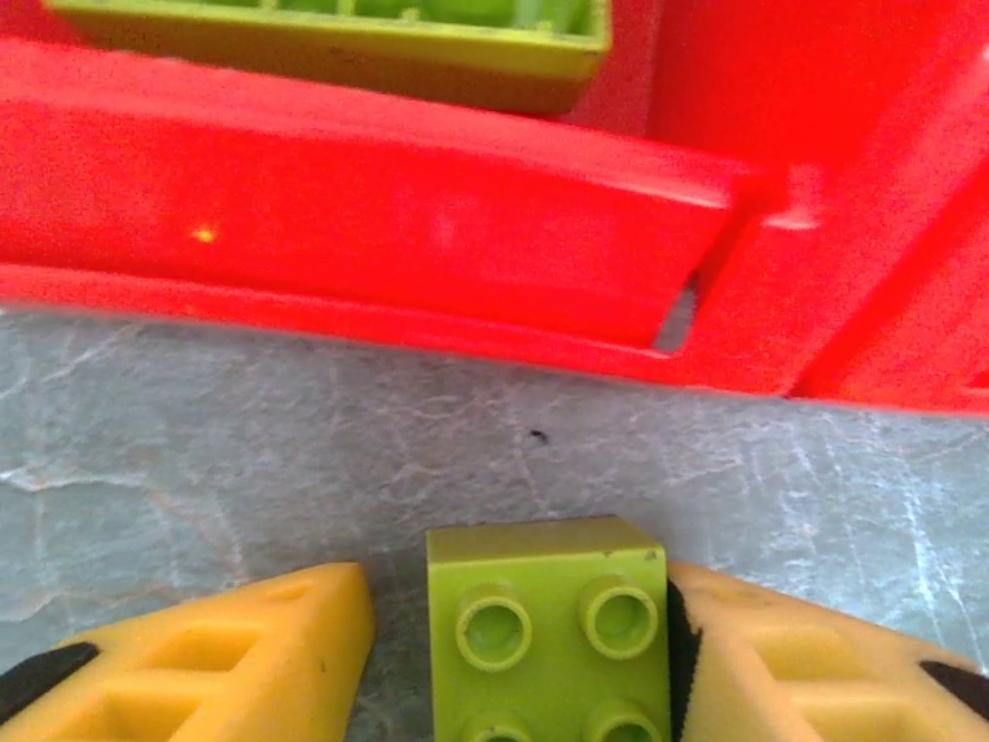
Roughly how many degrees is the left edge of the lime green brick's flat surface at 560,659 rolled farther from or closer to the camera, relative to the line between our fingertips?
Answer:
3 deg closer.
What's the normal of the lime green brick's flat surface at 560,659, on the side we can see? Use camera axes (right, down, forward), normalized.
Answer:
[0.05, 0.01, -1.00]
